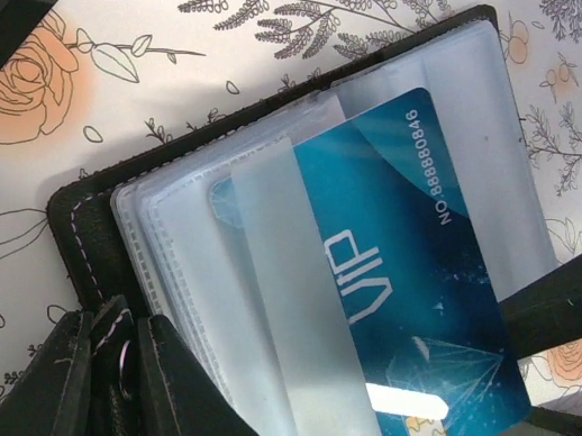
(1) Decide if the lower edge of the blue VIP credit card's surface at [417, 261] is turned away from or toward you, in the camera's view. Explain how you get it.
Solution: Normal (right, down, forward): (0.53, 0.17, -0.83)
Result: away
